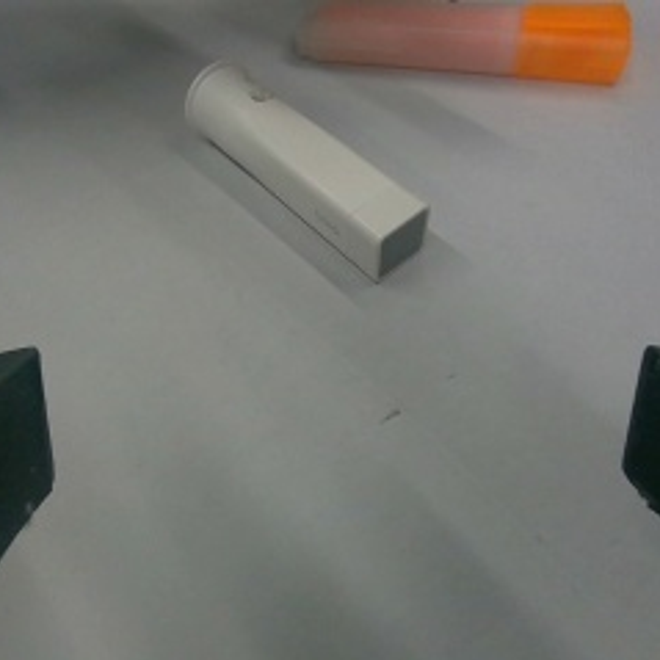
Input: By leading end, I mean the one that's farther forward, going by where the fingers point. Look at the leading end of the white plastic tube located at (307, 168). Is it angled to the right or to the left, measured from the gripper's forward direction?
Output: to the left
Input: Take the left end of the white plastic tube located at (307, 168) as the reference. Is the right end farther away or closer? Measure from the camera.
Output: closer
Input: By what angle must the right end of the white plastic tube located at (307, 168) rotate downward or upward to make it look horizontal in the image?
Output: turn it upward by 39°
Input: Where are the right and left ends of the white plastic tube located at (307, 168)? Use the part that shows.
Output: (413, 253) and (196, 79)
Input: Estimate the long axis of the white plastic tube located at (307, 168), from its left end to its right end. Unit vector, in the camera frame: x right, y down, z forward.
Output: x=0.67, y=0.64, z=-0.38
